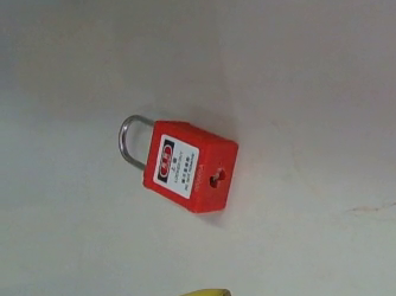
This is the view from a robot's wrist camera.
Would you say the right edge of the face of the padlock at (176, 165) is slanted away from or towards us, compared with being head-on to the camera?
Towards us.

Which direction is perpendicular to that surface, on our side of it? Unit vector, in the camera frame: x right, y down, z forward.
(-0.76, -0.01, -0.65)

